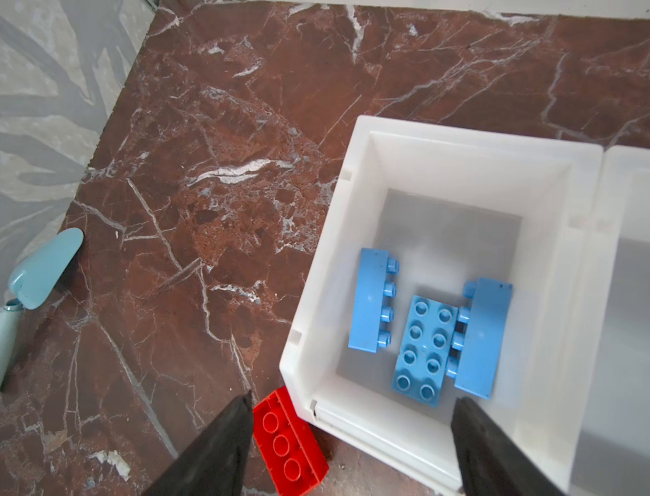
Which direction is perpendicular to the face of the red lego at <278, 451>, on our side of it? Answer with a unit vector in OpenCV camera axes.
[-0.31, -0.22, -0.92]

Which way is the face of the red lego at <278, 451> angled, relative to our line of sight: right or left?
Left.

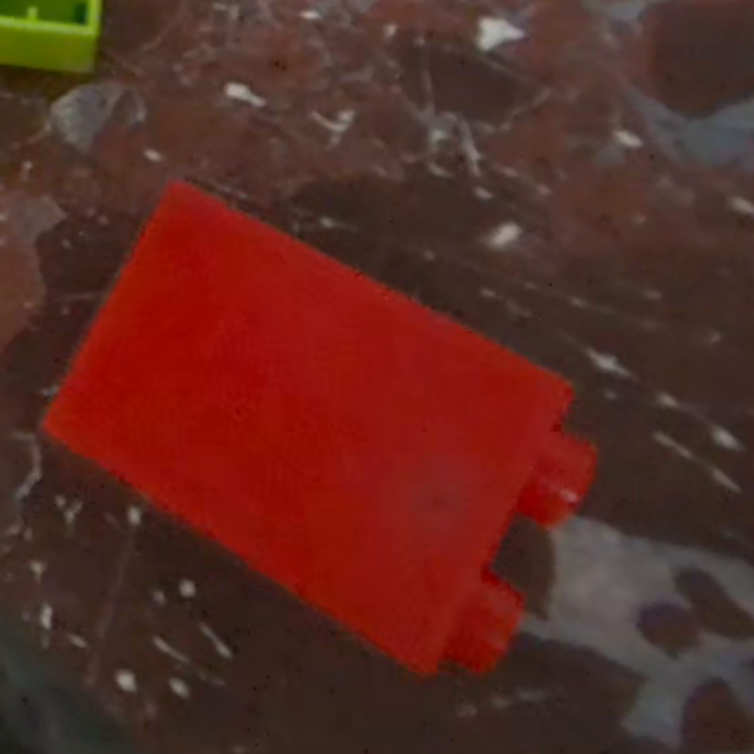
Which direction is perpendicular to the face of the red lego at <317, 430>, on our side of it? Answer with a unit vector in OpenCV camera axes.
[0.19, -0.08, -0.98]

